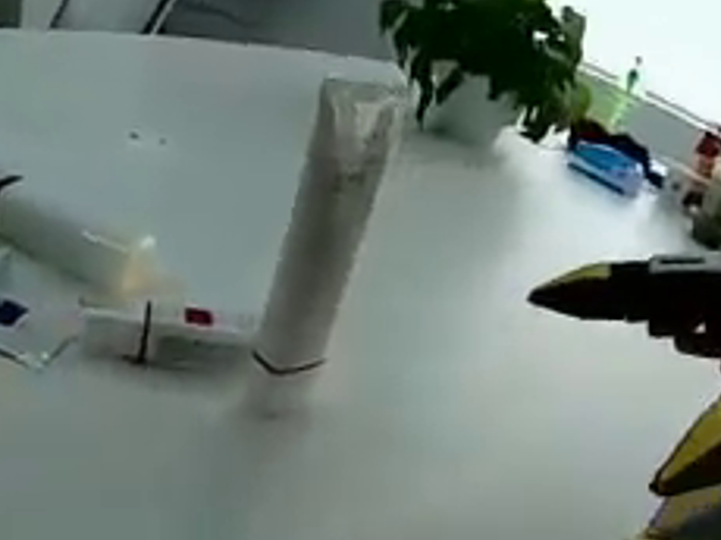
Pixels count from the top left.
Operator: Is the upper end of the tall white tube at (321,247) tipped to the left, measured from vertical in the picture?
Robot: no
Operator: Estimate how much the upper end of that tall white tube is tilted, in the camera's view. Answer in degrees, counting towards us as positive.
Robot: 24
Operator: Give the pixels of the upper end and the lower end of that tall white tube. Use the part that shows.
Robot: (369,80) and (269,412)
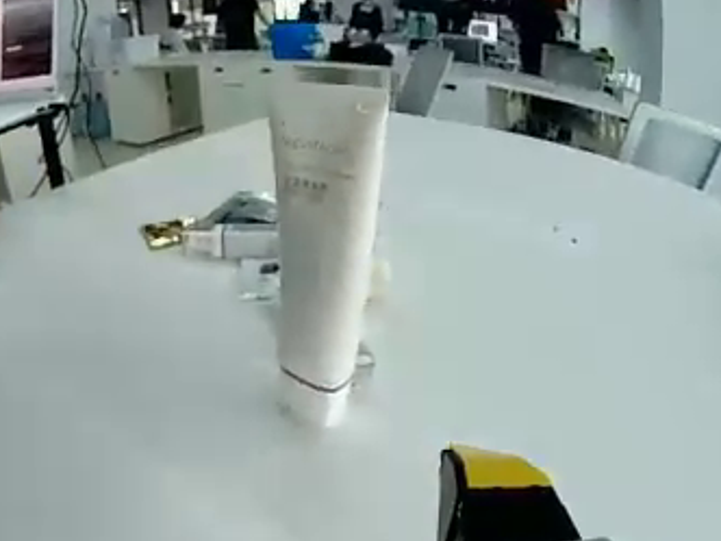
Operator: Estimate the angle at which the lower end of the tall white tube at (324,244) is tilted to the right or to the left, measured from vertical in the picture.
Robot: 2 degrees to the left
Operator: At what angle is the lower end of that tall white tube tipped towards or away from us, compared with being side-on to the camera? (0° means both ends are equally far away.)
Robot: 27 degrees away from us
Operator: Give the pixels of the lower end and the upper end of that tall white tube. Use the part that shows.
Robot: (308,426) and (323,61)
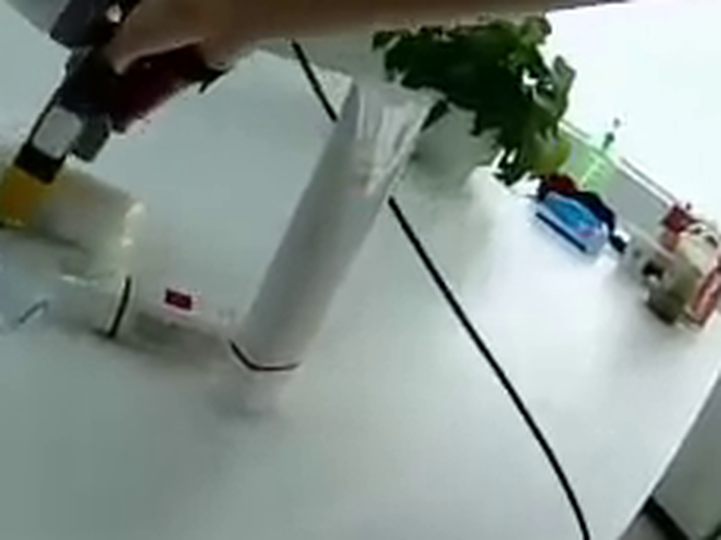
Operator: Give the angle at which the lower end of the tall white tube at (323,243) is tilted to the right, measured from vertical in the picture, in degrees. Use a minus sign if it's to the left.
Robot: -27
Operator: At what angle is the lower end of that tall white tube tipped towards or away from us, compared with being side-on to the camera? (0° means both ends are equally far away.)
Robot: 20 degrees away from us
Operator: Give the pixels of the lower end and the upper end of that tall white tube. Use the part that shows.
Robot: (240,400) and (399,83)
